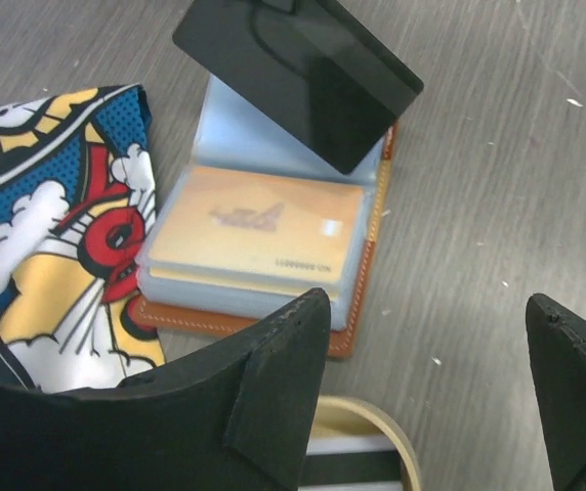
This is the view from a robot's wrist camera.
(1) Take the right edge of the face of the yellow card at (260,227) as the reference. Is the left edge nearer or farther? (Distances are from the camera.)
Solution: farther
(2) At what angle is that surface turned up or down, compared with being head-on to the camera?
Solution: up by 33°
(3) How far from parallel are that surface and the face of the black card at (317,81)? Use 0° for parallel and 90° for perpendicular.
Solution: 57°
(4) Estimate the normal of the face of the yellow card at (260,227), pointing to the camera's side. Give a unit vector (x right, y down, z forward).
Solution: x=-0.22, y=-0.49, z=-0.84
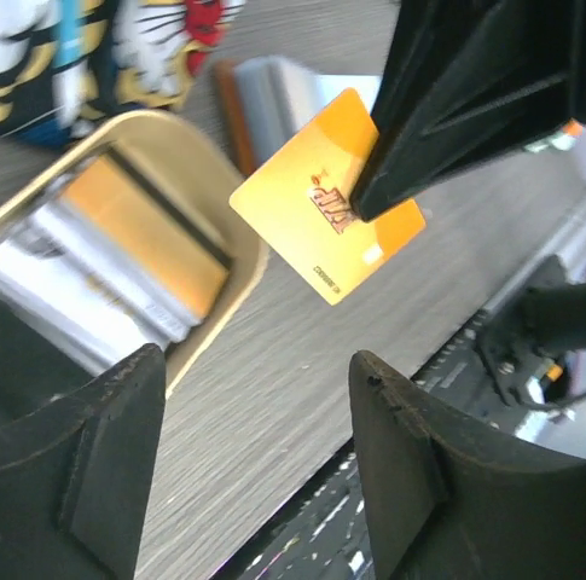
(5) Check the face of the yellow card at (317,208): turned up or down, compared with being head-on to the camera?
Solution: down
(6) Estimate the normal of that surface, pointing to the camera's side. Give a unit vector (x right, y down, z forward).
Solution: x=0.45, y=0.59, z=-0.67
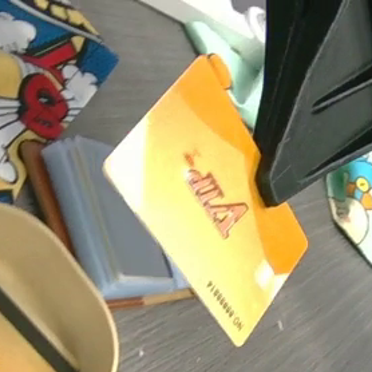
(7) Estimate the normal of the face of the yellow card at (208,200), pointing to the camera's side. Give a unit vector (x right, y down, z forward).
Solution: x=0.65, y=-0.03, z=-0.76
